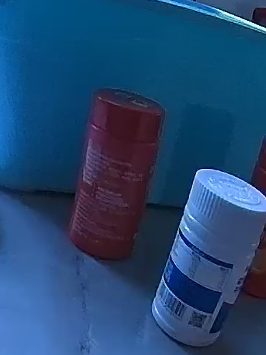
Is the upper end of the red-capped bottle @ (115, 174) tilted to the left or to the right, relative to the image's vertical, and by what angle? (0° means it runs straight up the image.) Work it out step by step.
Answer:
Ends: upper (127, 91); lower (98, 257)
Result: 10 deg to the right
